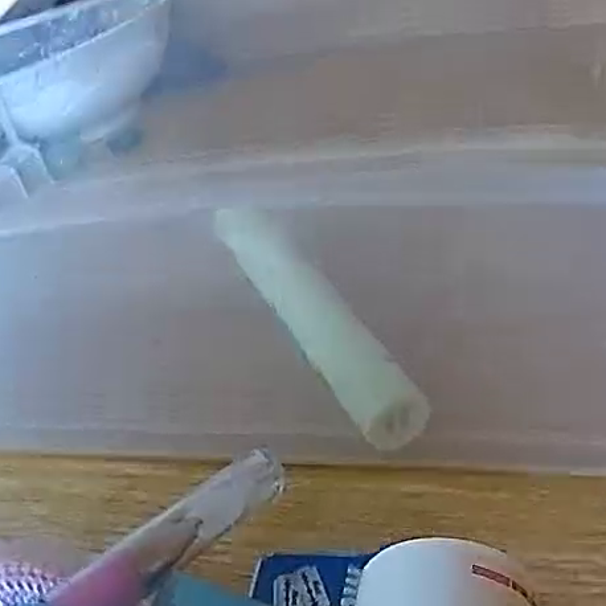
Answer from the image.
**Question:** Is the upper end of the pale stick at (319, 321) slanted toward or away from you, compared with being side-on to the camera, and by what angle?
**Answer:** 33 deg toward.

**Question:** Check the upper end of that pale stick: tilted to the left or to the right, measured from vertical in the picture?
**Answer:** Left.

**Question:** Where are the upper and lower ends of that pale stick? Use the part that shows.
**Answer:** (226, 203) and (413, 441)

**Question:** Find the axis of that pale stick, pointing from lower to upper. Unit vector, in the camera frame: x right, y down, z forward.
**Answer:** [-0.54, -0.68, -0.50]

